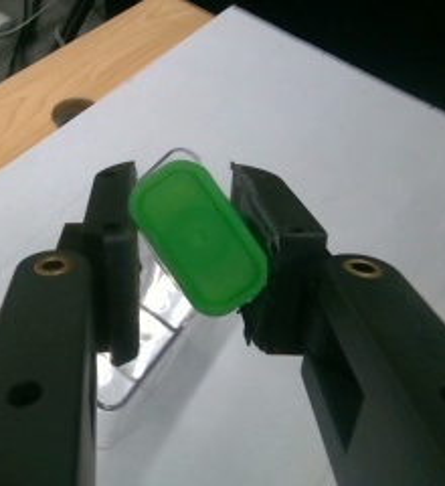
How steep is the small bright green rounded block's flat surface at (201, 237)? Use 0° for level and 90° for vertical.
34 deg
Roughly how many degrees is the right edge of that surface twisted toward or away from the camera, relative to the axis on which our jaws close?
2 deg toward the camera
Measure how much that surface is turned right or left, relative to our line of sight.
4 deg right
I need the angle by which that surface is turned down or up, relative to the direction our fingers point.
18 deg up
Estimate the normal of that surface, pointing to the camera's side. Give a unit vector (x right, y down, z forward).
x=0.12, y=-0.02, z=-0.99
